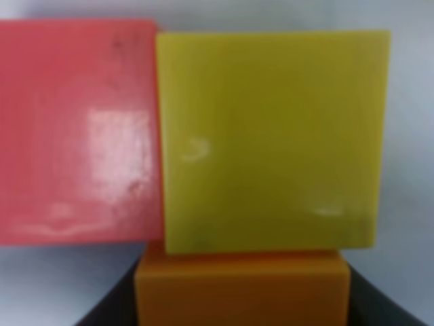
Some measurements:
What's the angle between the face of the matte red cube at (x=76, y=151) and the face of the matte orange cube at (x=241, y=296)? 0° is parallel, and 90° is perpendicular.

9°.

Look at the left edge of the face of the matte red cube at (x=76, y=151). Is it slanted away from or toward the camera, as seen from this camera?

Away.

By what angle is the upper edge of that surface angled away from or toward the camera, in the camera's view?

Toward by 7°.

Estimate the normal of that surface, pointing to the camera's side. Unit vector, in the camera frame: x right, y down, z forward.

(-0.10, 0.14, -0.99)

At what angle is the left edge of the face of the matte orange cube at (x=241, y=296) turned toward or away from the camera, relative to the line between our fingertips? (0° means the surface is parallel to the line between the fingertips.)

Toward by 1°.

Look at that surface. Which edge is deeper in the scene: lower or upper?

Lower.

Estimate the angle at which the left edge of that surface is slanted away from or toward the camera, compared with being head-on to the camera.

Toward by 5°.

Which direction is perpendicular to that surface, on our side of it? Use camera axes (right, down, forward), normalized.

(0.02, 0.23, -0.97)

